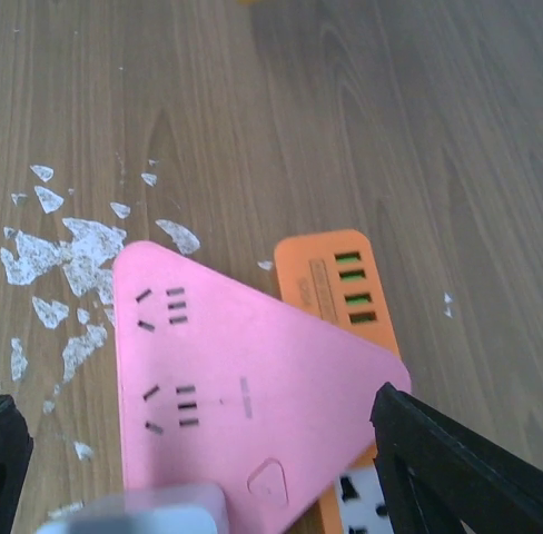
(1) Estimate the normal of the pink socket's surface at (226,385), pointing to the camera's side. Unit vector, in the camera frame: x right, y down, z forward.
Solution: [0.07, -0.34, -0.94]
